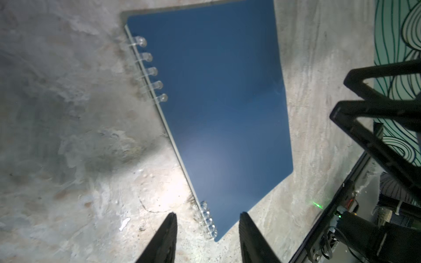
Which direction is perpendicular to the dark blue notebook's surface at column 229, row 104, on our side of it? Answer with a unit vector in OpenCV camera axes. [0.49, 0.15, -0.86]
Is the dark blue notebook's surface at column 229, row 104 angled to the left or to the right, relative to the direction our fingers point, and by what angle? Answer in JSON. {"direction": "right", "degrees": 29}
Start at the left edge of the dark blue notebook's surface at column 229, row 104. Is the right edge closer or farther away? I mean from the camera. Farther away.
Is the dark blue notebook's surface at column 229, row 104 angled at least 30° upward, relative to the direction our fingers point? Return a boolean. False
